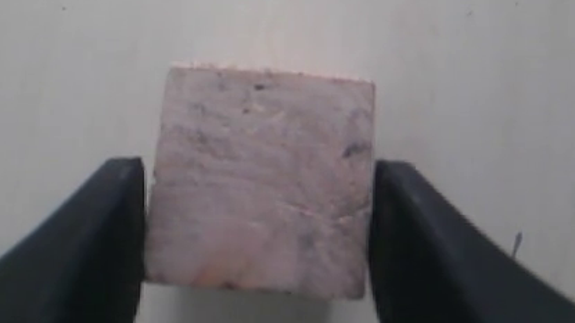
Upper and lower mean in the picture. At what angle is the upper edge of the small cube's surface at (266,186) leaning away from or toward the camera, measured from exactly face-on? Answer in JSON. {"direction": "none", "degrees": 0}
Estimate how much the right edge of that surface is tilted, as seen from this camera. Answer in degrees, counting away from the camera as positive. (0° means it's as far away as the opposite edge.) -3
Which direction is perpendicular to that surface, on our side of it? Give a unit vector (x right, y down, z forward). x=-0.03, y=-0.03, z=-1.00
